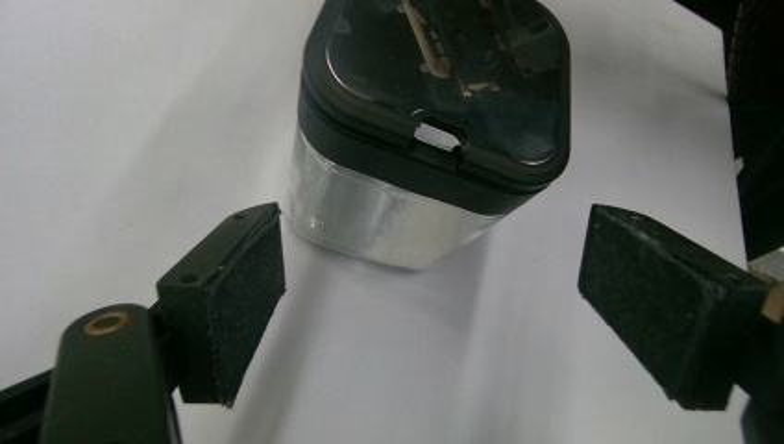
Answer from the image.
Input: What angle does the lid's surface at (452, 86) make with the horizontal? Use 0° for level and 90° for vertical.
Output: 2°
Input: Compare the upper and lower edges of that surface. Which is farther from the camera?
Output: upper
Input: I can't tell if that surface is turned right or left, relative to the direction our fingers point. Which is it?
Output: right
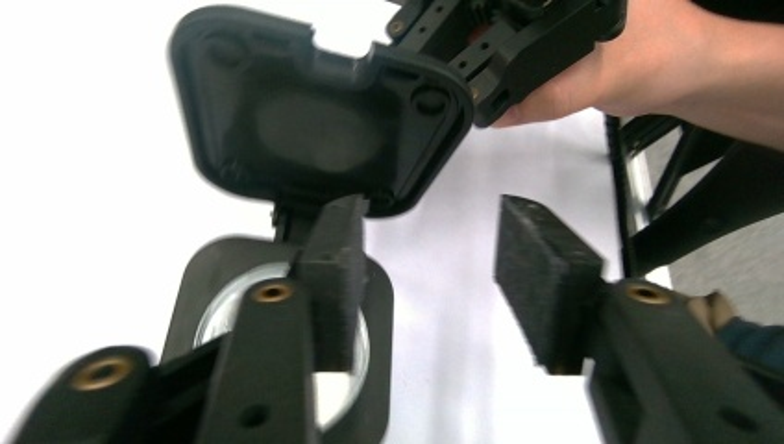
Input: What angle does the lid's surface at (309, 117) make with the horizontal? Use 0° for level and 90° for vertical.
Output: 85°
